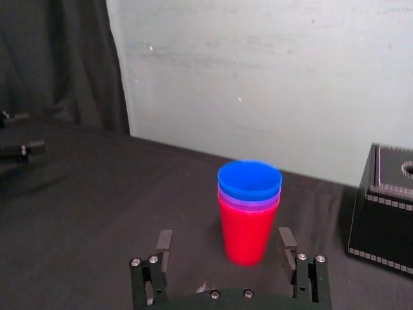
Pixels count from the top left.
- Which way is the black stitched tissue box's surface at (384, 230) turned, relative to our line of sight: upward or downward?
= down
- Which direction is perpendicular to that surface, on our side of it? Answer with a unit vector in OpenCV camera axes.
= x=-0.52, y=0.40, z=-0.76
